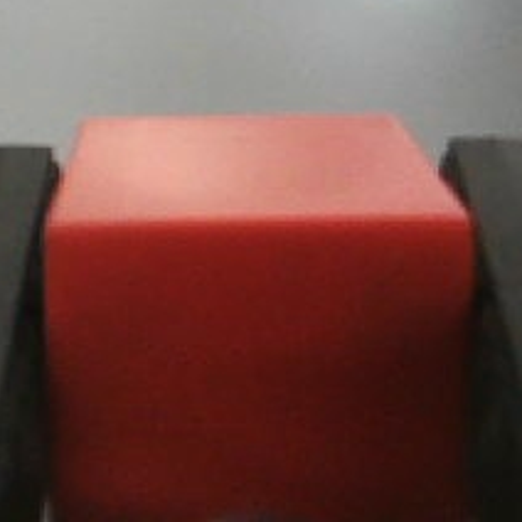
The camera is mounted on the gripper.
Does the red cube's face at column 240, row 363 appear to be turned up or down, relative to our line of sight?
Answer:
down
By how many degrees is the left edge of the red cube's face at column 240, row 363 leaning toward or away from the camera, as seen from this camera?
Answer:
3° toward
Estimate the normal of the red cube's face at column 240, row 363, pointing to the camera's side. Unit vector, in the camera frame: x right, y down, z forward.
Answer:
x=0.05, y=0.49, z=-0.87
